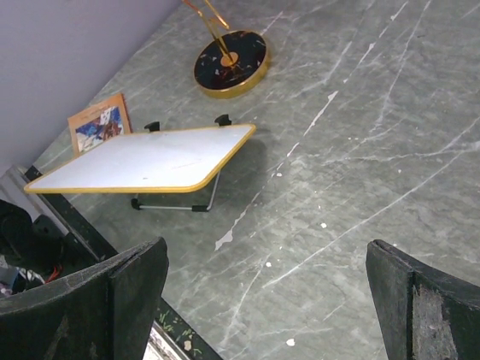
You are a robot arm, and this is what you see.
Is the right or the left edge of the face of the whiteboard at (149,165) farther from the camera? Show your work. Normal (right, down, forward): [-0.22, -0.88, -0.42]
Result: the left edge
